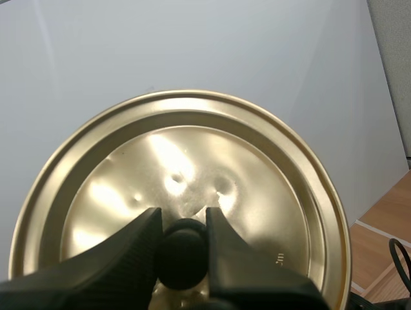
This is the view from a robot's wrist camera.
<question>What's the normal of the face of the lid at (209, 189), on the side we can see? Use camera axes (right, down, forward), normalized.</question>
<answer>x=0.01, y=-0.13, z=-0.99</answer>
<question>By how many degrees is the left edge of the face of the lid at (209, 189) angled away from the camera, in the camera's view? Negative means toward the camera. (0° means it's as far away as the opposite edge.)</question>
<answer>-1</answer>
